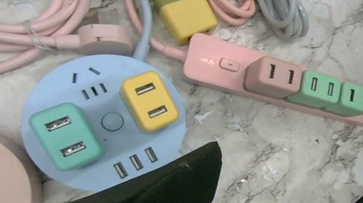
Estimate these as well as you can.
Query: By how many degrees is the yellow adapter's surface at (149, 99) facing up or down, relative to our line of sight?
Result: 8 degrees up
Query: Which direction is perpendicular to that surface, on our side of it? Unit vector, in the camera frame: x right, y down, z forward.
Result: [0.15, -0.13, -0.98]
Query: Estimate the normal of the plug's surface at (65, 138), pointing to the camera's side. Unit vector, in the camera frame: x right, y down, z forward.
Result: [0.15, -0.11, -0.98]
